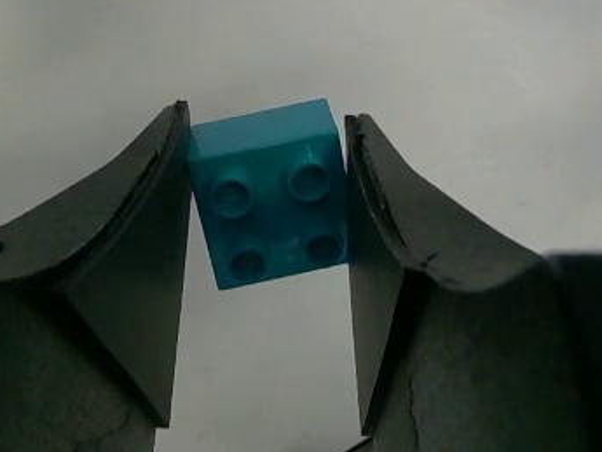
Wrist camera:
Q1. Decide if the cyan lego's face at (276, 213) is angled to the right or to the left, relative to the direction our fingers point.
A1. right

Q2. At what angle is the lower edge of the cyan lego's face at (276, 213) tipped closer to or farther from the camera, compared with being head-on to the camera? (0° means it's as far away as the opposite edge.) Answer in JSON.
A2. {"direction": "farther", "degrees": 32}

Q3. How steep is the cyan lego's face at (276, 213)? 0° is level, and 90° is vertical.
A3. 27 degrees

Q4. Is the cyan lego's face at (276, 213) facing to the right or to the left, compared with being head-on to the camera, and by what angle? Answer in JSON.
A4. {"direction": "right", "degrees": 7}

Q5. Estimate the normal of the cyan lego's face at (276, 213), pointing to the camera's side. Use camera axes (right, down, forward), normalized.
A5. [0.14, 0.53, -0.83]

